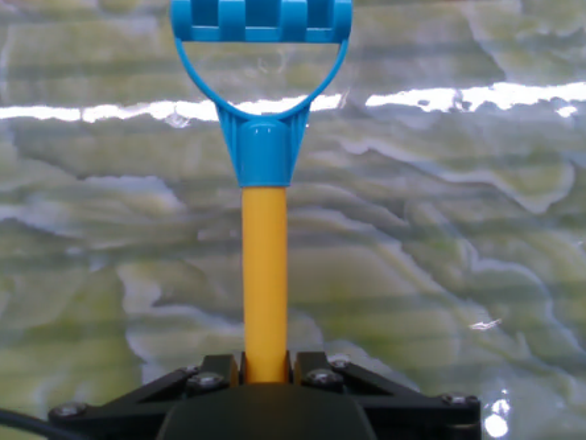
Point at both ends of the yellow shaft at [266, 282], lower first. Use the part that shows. [267, 381] and [265, 187]
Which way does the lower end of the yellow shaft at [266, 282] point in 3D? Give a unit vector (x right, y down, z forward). (0.01, 1.00, -0.03)
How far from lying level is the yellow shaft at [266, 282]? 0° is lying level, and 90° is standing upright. 14 deg.
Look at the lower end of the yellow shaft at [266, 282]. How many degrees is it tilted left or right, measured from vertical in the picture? Right by 1 deg.
